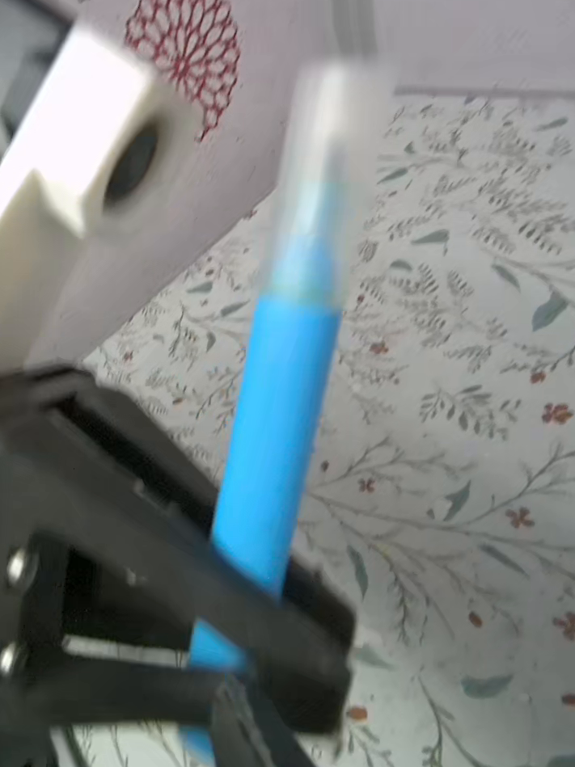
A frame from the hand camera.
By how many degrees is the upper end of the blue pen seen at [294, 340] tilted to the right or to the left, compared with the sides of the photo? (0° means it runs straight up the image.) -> 11 degrees to the right
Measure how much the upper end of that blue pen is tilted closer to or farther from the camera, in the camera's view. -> 6 degrees closer to the camera
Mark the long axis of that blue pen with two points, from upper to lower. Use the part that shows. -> [350, 60] and [245, 585]
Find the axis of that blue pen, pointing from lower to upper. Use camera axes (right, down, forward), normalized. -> (0.19, -0.97, -0.16)
